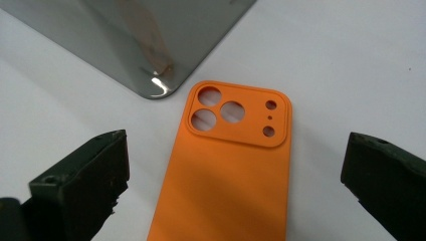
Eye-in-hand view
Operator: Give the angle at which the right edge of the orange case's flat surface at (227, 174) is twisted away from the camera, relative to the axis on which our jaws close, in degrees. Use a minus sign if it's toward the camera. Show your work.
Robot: Normal (right, down, forward): x=-0.04, y=-0.40, z=-0.92
Line between the fingertips: x=1.00, y=0.01, z=0.01
Result: -3
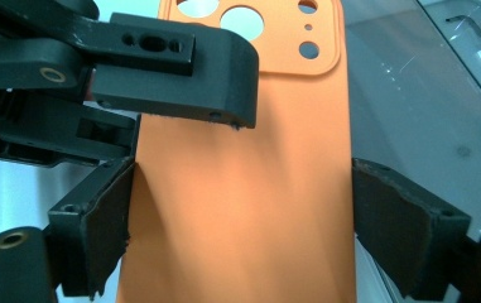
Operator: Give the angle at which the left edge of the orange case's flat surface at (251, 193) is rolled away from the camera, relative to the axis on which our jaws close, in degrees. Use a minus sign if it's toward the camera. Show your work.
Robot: Normal (right, down, forward): x=0.08, y=-0.17, z=-0.98
Line between the fingertips: x=0.99, y=0.01, z=0.11
Result: 2
